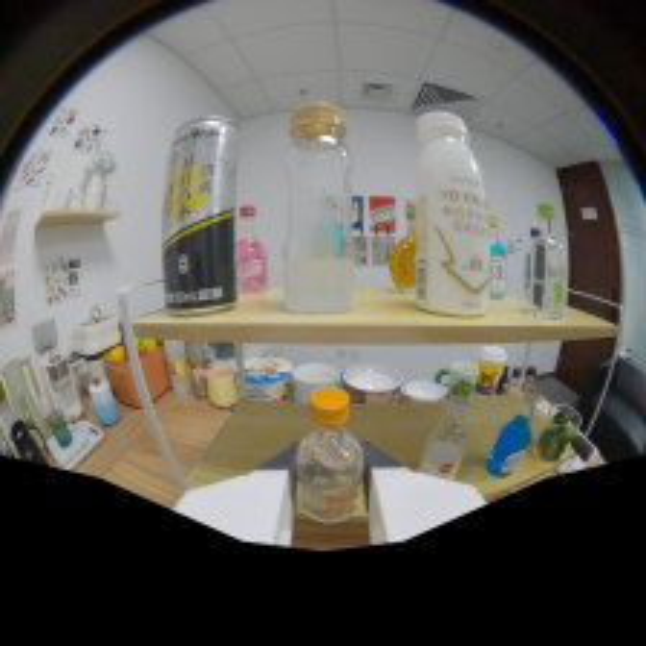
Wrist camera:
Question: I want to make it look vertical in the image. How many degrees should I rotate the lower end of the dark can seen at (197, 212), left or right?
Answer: turn it right by 4 degrees

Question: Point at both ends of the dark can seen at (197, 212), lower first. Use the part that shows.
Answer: (199, 313) and (211, 116)

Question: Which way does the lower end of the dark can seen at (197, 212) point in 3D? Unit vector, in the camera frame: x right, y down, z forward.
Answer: (-0.01, 0.97, 0.23)

